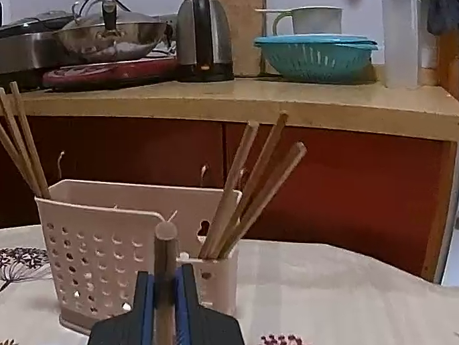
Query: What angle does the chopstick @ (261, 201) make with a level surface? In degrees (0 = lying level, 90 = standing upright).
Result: 55 degrees
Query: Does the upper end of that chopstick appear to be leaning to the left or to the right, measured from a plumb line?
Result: right
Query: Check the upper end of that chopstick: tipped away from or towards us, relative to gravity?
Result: towards
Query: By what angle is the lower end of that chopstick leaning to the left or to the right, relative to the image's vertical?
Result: 36 degrees left
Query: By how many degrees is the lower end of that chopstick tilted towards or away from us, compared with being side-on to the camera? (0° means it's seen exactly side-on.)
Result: 38 degrees away
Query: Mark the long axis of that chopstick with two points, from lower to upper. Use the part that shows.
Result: (219, 257) and (302, 143)
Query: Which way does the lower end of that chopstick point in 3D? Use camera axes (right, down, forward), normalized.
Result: (-0.42, 0.69, 0.59)
